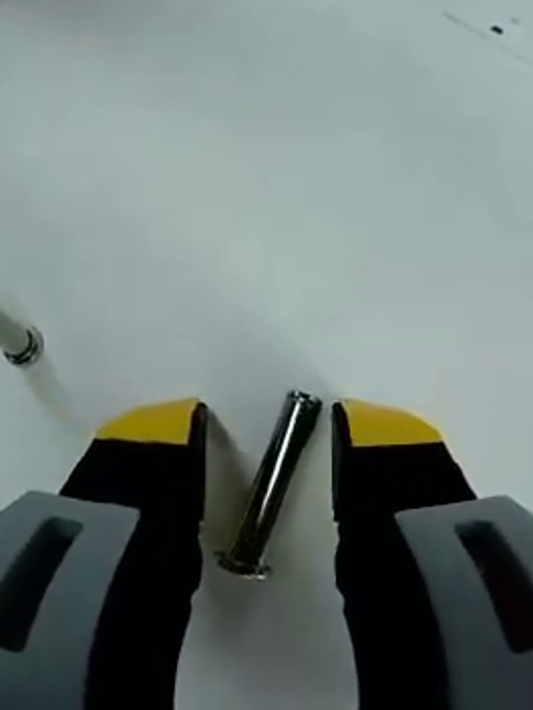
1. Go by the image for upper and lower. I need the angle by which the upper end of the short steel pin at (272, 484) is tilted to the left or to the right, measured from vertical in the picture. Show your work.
Ends: upper (306, 392); lower (235, 573)
Result: 21° right
